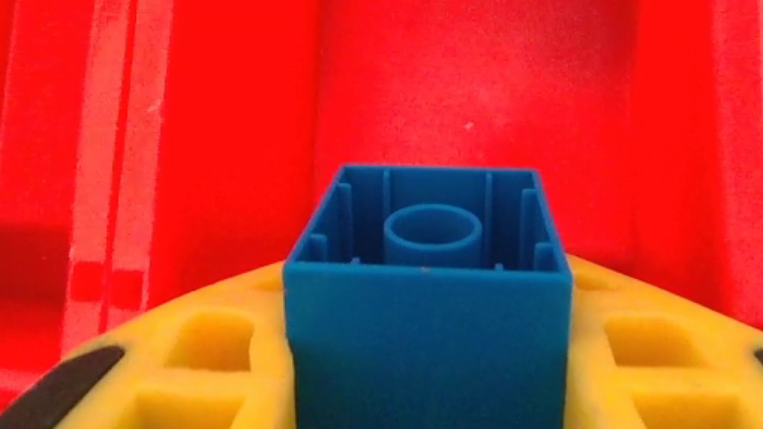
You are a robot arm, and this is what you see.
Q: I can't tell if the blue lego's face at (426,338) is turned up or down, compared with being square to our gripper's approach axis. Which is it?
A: Up
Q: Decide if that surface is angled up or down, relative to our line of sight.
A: Down
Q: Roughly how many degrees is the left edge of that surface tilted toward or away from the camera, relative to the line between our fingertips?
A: Away from the camera by 4°
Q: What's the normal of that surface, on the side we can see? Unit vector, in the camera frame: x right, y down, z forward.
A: (-0.16, 0.42, -0.89)
